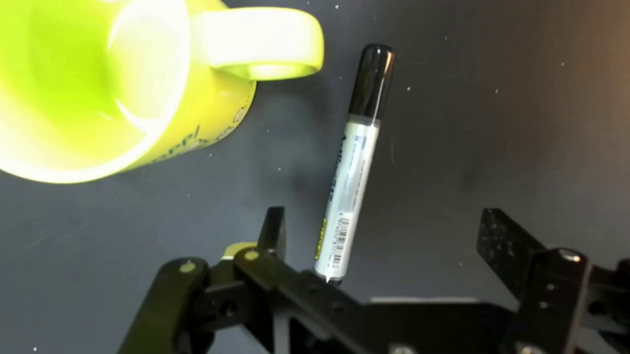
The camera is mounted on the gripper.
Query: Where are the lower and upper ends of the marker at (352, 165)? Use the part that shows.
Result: (325, 281) and (381, 44)
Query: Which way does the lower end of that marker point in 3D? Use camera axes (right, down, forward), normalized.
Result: [-0.21, 0.96, 0.16]
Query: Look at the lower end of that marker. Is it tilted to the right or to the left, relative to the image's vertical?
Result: to the left
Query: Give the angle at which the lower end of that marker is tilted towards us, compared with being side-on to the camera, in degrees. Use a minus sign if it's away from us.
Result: -7
